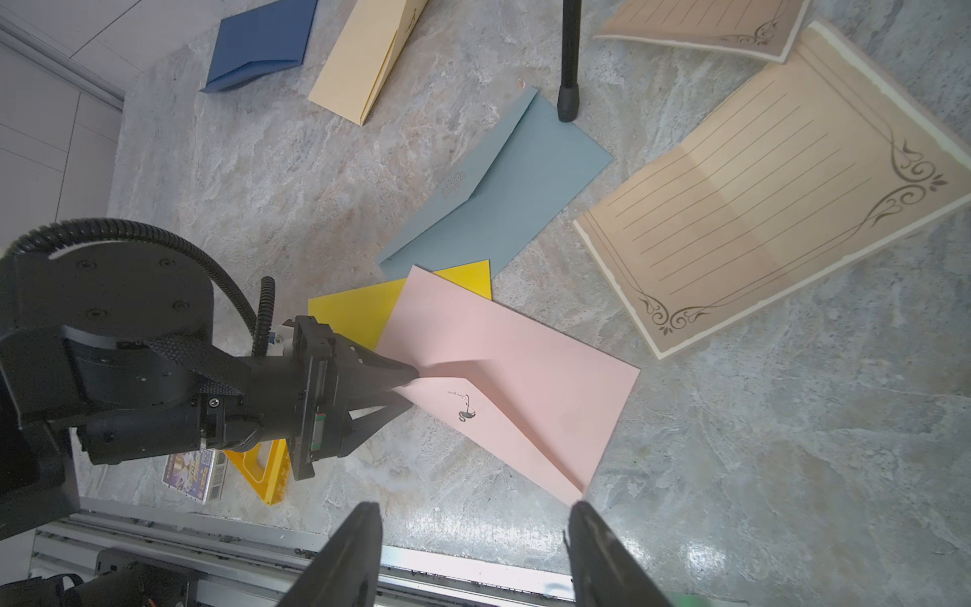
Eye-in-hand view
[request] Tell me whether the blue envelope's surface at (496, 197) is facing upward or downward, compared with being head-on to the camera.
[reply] Upward
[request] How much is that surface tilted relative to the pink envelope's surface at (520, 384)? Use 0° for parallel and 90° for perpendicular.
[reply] 0 deg
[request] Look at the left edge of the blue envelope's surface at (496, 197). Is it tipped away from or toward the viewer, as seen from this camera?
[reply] Away from the viewer
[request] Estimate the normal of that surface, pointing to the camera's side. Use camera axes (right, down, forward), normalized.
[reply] (-0.33, -0.20, -0.92)
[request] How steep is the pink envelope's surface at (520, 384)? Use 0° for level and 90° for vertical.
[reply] 1 deg
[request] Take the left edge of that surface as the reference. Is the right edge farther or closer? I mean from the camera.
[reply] Closer
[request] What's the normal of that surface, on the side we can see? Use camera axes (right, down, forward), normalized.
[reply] (-0.32, -0.20, -0.93)
